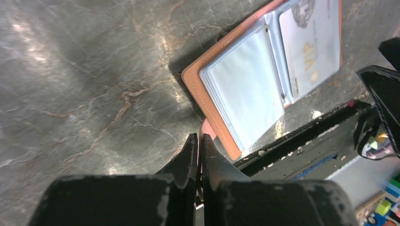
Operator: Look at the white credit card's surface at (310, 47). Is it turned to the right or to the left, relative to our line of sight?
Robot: right
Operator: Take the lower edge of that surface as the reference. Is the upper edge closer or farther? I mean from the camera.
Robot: closer
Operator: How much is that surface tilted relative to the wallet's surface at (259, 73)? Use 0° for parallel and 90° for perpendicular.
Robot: 2 deg
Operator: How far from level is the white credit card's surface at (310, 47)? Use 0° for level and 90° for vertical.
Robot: 2 deg
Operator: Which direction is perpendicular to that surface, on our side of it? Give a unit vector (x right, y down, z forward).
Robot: (0.46, 0.39, -0.80)
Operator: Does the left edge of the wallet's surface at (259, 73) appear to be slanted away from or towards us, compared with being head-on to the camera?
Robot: towards
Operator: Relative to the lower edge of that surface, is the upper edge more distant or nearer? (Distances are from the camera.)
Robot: nearer
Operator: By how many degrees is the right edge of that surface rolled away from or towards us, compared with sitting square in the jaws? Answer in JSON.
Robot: {"direction": "away", "degrees": 28}
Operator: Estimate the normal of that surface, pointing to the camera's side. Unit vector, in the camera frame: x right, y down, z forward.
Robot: (0.47, 0.36, -0.81)
